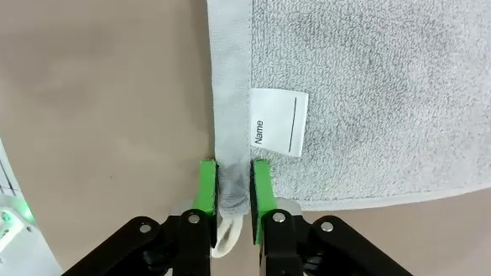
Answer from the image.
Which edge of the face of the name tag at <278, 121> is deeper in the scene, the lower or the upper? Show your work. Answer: Normal (right, down, forward): (-0.02, 0.43, -0.90)
Result: Lower
